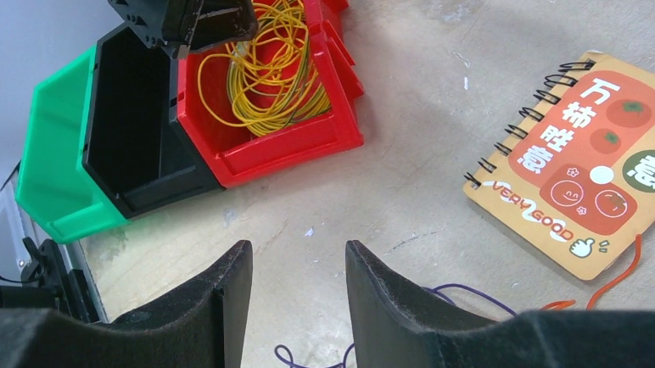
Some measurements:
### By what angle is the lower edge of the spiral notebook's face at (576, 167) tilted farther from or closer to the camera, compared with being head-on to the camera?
19 deg closer.

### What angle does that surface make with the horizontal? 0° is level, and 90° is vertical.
1 deg.

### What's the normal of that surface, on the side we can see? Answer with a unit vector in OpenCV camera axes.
x=-0.43, y=-0.29, z=-0.85

